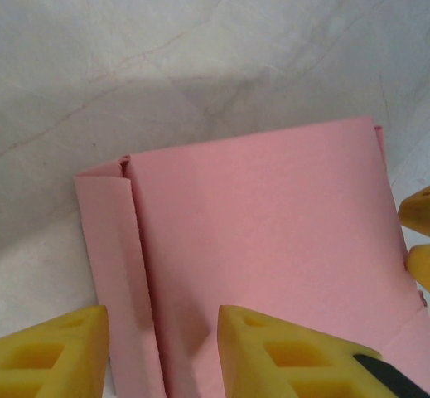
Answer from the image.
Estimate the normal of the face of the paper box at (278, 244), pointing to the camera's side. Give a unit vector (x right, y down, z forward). (0.63, -0.11, -0.77)
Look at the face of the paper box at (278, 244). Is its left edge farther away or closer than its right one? Closer.
